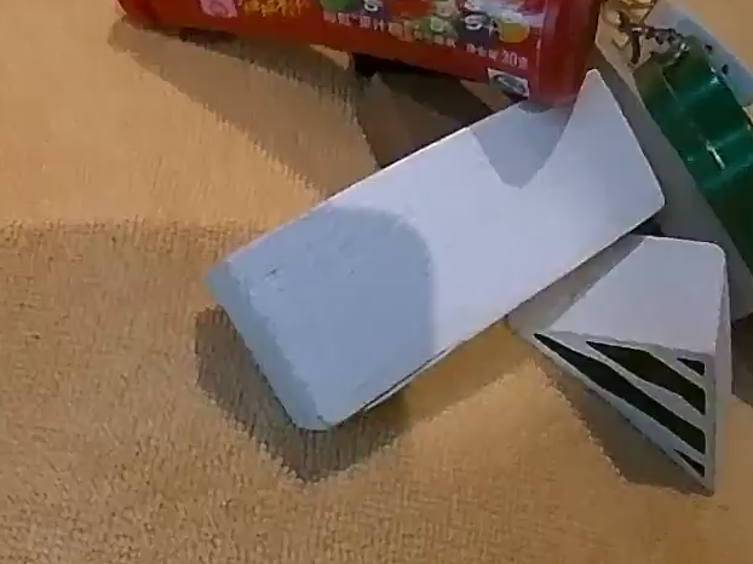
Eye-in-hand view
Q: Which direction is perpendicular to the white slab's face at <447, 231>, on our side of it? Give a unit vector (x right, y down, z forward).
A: [0.47, -0.16, -0.87]
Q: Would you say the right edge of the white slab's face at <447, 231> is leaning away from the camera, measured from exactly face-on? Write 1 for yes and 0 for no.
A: 1
